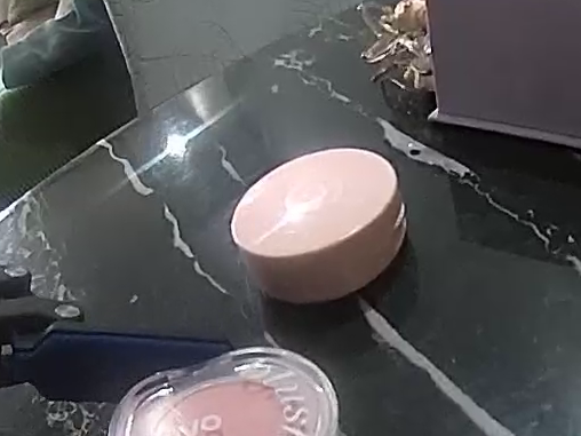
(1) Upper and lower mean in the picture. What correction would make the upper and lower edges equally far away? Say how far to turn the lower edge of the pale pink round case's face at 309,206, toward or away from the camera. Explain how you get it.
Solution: Normal (right, down, forward): [-0.29, -0.77, -0.57]
Result: turn it away from the camera by 54 deg
